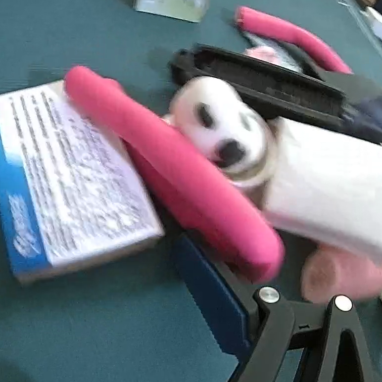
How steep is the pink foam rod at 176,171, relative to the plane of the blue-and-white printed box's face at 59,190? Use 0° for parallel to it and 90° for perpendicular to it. 1 deg
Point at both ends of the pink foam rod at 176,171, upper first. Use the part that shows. 69,70 and 273,278
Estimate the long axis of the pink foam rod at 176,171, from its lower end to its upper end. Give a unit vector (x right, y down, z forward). [-0.70, -0.71, 0.06]
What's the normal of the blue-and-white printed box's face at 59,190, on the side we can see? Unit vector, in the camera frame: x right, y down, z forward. [0.32, -0.42, -0.85]
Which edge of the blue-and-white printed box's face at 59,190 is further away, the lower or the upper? Upper
